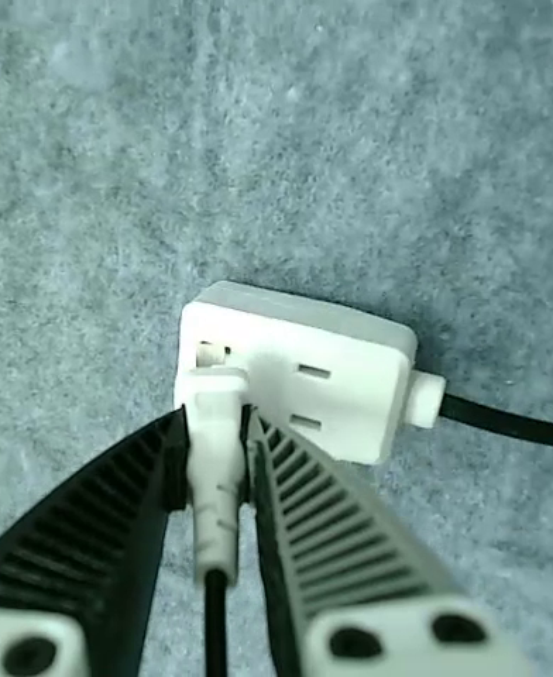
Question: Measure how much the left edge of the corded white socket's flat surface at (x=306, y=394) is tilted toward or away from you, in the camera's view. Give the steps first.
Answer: Normal (right, down, forward): x=-0.13, y=0.33, z=-0.94
Result: Away by 5 degrees

